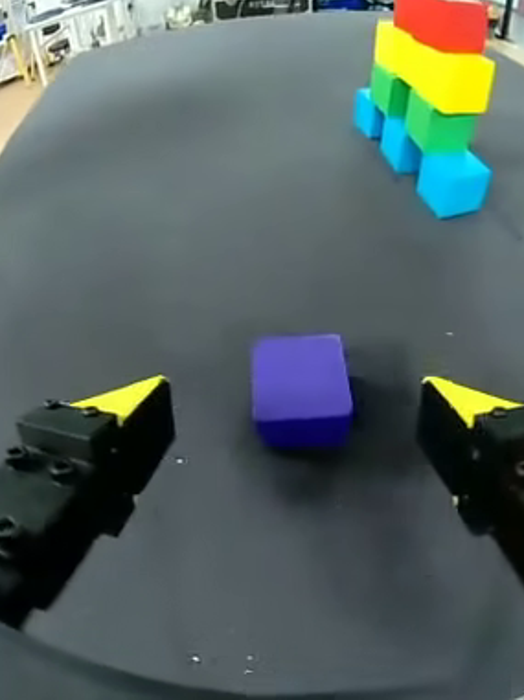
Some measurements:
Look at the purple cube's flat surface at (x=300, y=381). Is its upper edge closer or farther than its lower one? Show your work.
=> Normal (right, down, forward): x=-0.10, y=-0.50, z=-0.86
Result: Farther.
